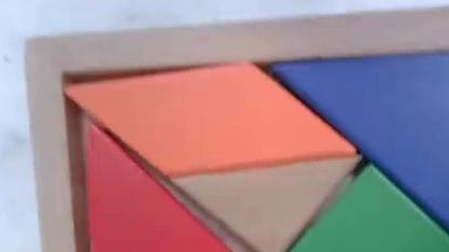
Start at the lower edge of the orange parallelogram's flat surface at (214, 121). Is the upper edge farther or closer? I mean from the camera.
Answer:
Farther.
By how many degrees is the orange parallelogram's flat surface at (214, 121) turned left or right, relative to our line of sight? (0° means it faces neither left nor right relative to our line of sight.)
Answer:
15 degrees left.
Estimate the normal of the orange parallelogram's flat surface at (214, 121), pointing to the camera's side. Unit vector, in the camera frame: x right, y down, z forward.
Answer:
[-0.24, -0.14, -0.96]
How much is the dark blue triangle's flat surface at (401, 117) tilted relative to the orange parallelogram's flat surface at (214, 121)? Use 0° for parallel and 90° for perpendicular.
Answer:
3 degrees.
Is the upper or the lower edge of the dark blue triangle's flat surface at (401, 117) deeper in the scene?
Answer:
Upper.
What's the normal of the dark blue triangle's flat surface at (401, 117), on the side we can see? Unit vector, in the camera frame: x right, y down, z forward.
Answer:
[-0.21, -0.18, -0.96]
